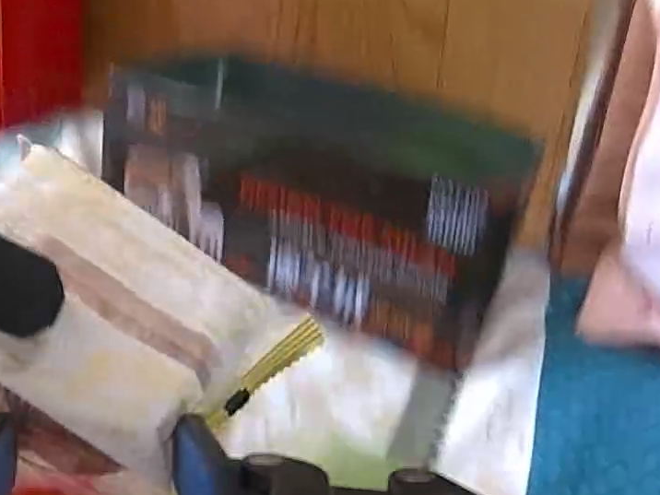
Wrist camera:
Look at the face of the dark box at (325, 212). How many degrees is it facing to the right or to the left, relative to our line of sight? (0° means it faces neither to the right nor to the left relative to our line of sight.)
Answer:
Left by 22°
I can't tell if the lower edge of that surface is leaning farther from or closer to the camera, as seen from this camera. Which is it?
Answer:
Farther
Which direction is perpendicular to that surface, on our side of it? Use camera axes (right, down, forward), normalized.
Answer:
x=-0.35, y=0.31, z=-0.88
